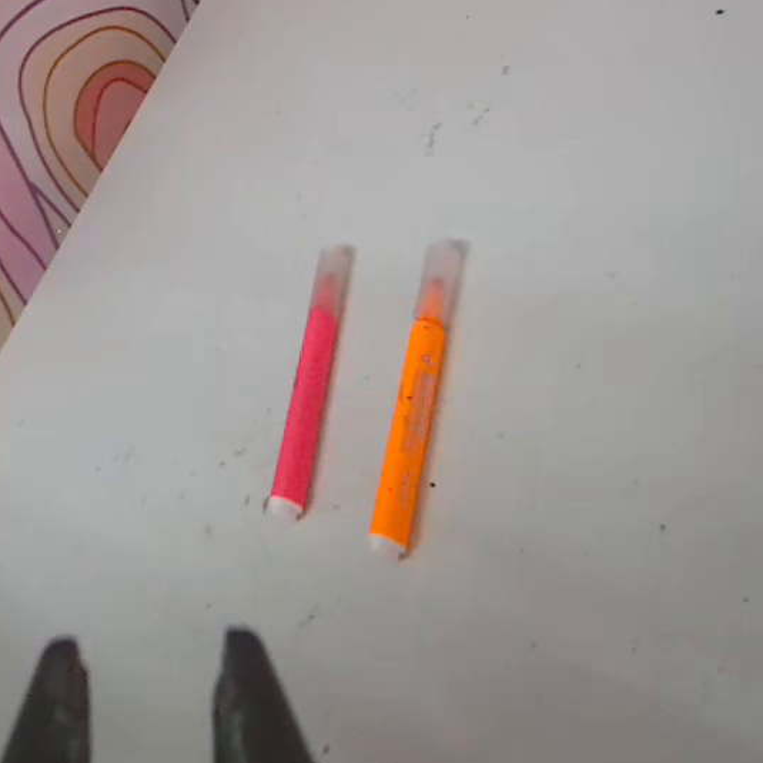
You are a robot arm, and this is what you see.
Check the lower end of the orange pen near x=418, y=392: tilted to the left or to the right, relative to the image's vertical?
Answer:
Left
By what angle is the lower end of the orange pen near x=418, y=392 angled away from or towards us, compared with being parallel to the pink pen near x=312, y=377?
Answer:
1° away
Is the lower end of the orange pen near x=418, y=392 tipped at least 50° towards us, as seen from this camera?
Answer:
No
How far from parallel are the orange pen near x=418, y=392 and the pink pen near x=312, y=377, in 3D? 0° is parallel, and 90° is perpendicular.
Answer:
4°
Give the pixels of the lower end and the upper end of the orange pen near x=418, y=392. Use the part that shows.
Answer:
x=387, y=554 and x=448, y=238
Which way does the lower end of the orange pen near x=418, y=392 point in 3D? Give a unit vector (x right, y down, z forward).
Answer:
[-0.22, 0.86, -0.45]
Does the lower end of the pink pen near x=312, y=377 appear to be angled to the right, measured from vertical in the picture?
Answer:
No
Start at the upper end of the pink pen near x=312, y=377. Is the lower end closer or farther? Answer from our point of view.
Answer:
Closer
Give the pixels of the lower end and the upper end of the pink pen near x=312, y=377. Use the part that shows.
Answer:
x=286, y=517 and x=337, y=244
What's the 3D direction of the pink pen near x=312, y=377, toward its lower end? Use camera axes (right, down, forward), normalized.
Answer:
[-0.15, 0.87, -0.47]
